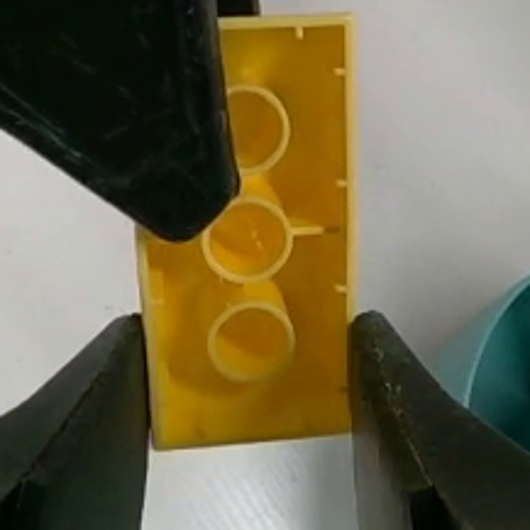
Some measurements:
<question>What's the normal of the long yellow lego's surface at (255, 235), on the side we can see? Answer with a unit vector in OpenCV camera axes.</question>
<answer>x=0.12, y=0.26, z=-0.96</answer>
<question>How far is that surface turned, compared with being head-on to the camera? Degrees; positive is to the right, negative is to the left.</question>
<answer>6</answer>
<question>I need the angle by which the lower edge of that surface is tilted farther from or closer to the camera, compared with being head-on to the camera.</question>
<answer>14 degrees farther</answer>
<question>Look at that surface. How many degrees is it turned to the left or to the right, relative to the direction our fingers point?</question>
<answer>10 degrees right</answer>
